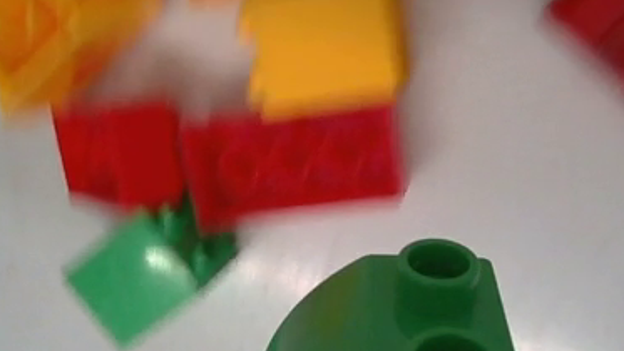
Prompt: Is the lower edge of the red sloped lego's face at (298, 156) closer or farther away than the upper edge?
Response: farther away

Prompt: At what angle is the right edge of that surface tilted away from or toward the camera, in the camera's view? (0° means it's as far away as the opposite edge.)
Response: toward by 18°

